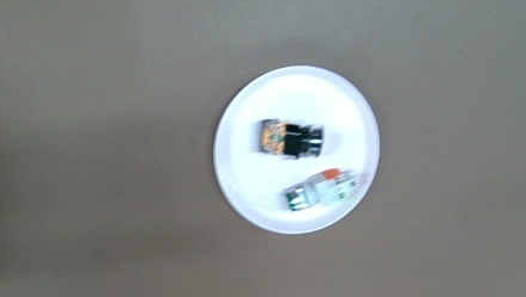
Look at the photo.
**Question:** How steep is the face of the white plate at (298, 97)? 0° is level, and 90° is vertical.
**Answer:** 1 degree

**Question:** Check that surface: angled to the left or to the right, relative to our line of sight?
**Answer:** right

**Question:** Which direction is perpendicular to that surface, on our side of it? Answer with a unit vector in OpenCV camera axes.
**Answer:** x=0.08, y=0.17, z=-0.98

